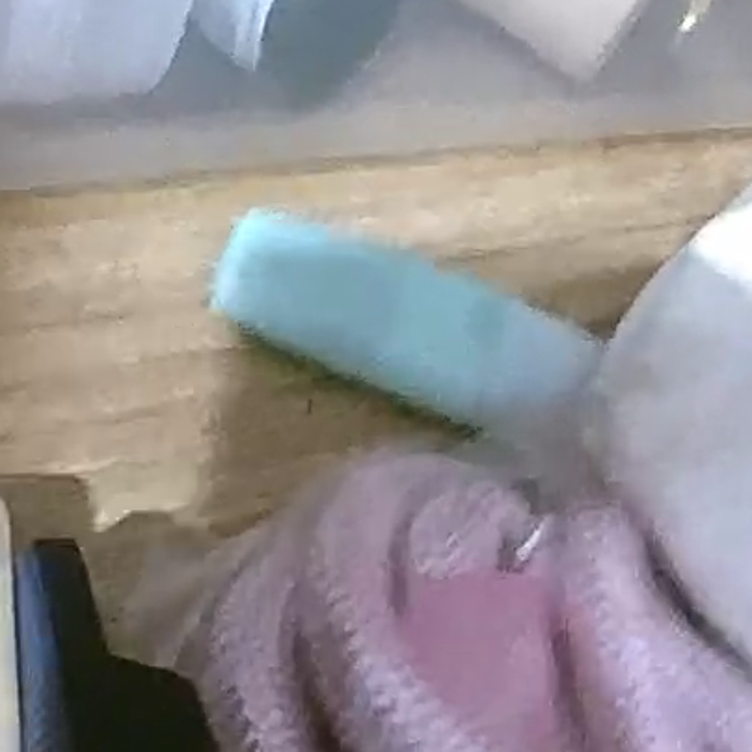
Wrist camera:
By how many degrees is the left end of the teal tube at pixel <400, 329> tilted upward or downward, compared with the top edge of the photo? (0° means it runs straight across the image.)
Upward by 21°
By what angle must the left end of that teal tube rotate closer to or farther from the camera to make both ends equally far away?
Turn it farther from the camera by 6°
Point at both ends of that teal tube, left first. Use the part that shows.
<216, 259> and <581, 400>
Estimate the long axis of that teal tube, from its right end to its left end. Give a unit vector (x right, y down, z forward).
(-0.93, -0.35, -0.09)
